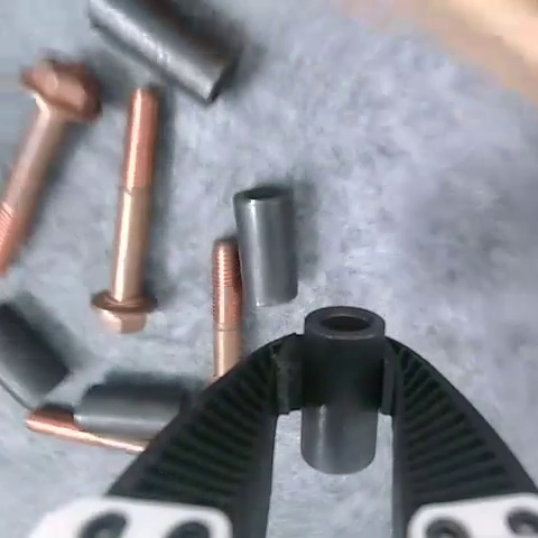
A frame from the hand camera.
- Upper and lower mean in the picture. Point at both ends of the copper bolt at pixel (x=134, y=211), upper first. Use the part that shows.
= (x=147, y=87) and (x=121, y=332)
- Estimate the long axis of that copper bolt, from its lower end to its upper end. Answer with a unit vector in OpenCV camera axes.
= x=0.18, y=-0.92, z=-0.34
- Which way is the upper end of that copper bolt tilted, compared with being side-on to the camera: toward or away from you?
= toward
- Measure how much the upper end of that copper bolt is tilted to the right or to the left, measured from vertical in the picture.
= right by 6 degrees
